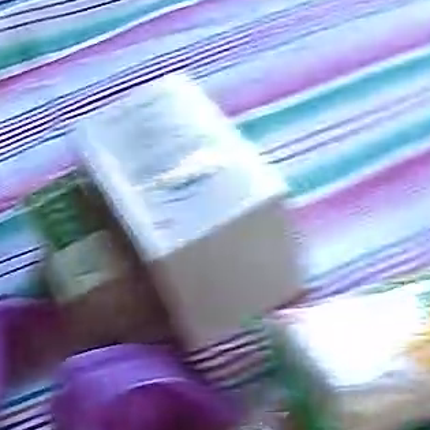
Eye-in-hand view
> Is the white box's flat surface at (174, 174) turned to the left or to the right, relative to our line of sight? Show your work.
Normal (right, down, forward): x=-0.25, y=-0.69, z=-0.68
Result: left
